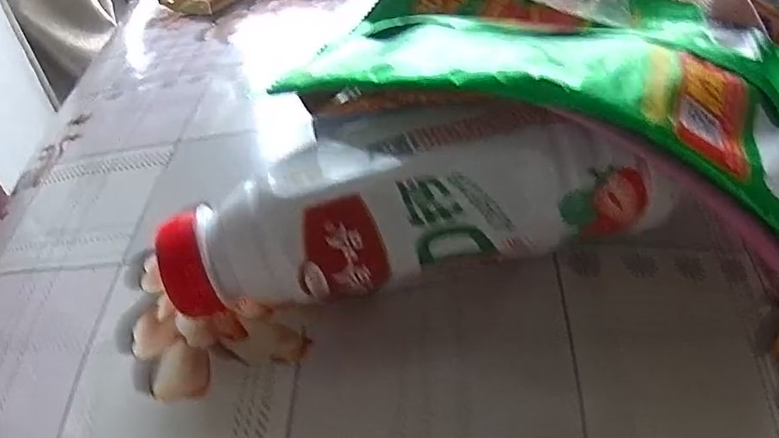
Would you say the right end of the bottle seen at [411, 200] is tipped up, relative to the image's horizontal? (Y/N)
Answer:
Y
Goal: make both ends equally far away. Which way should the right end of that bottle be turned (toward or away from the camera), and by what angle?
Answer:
turn it 3 deg toward the camera
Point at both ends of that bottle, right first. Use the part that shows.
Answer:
[668, 154] and [158, 271]
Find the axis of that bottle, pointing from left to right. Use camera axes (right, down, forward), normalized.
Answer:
(0.97, -0.24, -0.01)
